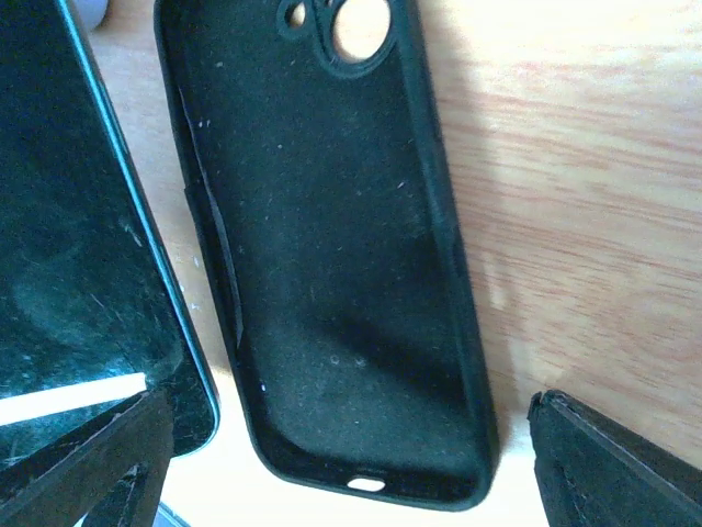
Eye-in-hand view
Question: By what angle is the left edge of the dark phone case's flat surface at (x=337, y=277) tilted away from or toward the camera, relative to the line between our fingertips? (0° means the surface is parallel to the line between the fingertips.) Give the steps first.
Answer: Normal (right, down, forward): [-0.49, 0.20, -0.85]
Line between the fingertips: [1.00, 0.00, 0.00]
Result: away by 29°

